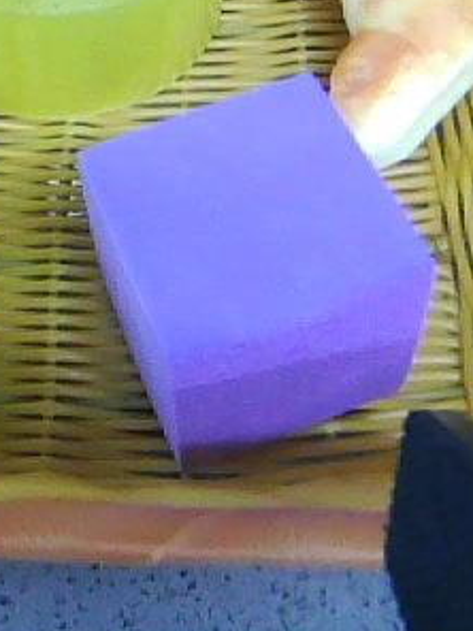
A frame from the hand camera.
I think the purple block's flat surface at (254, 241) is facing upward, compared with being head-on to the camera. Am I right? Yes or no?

Yes

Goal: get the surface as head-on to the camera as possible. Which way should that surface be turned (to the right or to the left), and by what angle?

Turn it 2 degrees left

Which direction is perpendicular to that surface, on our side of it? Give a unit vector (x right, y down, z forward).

[0.02, -0.49, -0.87]

